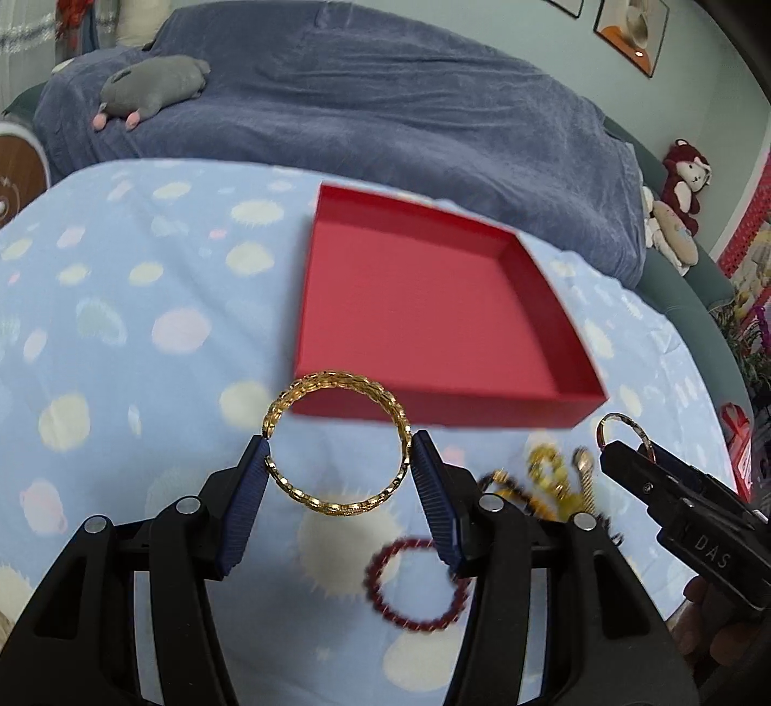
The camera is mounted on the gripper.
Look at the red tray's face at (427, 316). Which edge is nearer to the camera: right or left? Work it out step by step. Normal (right, down, forward): (0.29, -0.60, -0.74)
Result: The left edge
